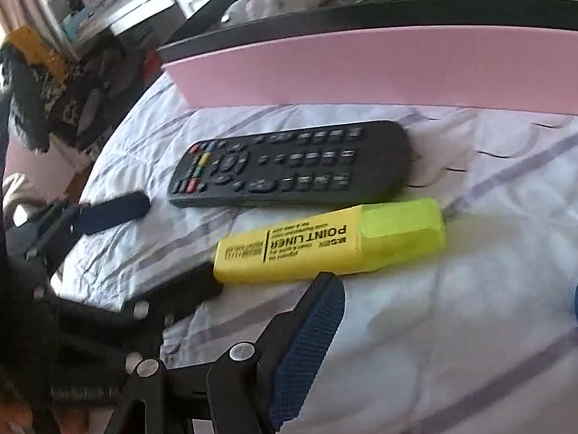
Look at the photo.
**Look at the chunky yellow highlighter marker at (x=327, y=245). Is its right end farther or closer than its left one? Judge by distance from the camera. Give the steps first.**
Ends: right (x=443, y=221); left (x=212, y=266)
Axis, left to right (right, down, forward): (0.87, -0.19, -0.45)
Result: closer

